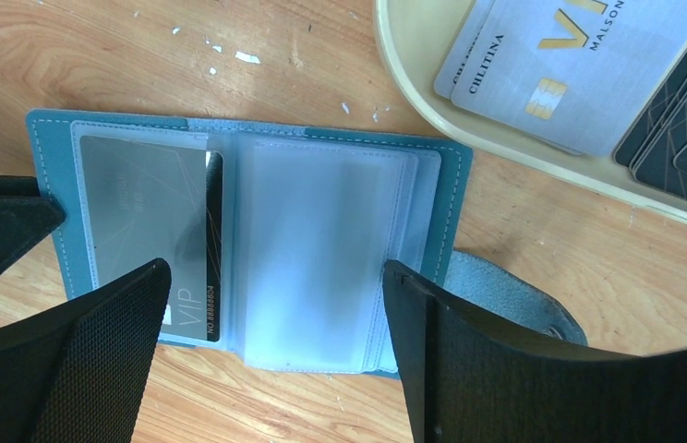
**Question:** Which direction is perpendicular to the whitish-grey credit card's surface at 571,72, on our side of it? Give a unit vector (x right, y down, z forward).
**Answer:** x=-0.02, y=0.36, z=-0.93

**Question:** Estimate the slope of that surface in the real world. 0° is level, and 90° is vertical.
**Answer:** 0 degrees.

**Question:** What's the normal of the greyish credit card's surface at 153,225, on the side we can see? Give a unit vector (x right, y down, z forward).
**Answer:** x=0.02, y=0.36, z=-0.93

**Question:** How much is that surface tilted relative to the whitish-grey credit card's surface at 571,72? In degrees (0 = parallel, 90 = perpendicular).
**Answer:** 2 degrees.

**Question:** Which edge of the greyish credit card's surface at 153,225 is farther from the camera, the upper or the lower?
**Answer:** Lower.

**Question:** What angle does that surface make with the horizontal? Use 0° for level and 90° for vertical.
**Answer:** 1 degree.

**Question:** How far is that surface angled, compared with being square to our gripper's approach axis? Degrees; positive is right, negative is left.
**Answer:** -7

